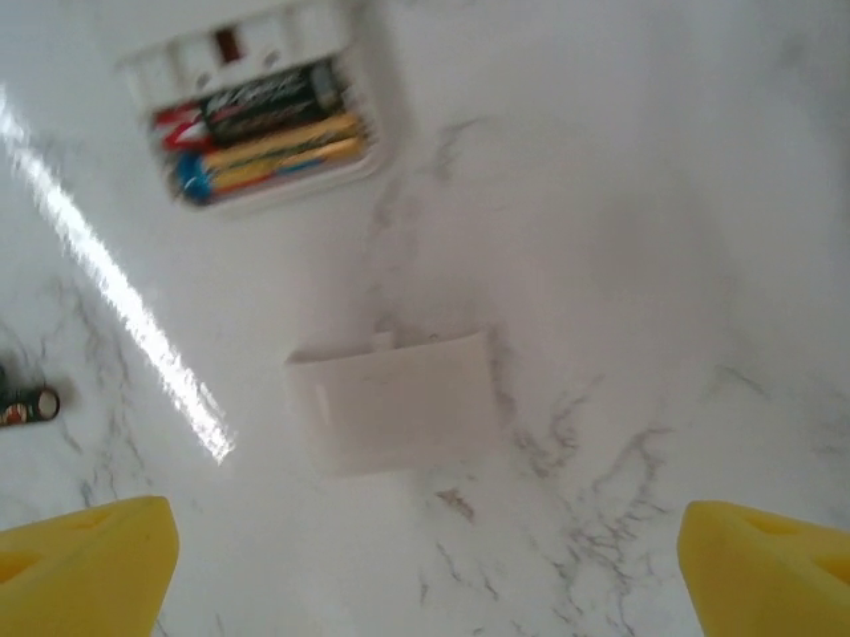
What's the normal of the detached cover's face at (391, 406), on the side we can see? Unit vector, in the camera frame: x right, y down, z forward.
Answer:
(0.01, 0.26, -0.97)
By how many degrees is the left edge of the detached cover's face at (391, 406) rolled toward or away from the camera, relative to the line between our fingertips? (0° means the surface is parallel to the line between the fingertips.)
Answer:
Toward by 1 degree
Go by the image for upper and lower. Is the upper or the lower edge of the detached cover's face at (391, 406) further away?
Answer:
Lower
